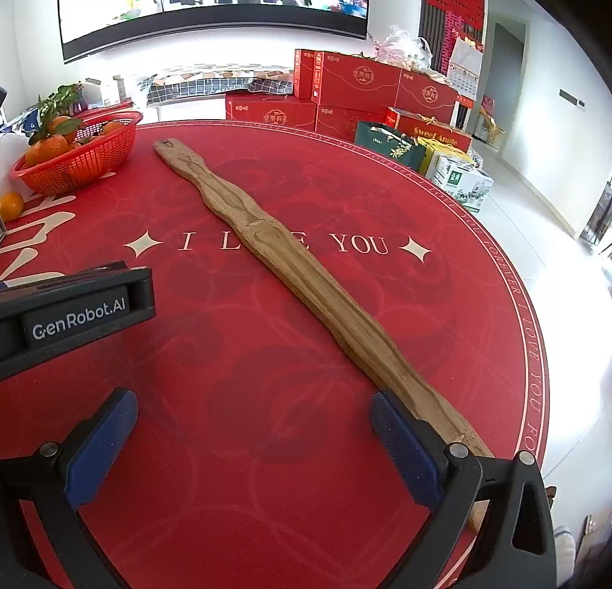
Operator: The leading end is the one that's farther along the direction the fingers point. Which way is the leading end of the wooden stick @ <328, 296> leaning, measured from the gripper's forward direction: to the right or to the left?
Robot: to the left
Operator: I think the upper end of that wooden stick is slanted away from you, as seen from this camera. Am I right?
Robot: yes
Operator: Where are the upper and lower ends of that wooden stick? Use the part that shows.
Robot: <154, 143> and <477, 469>
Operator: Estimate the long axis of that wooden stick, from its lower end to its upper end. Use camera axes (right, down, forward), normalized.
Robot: x=-0.63, y=-0.65, z=0.42
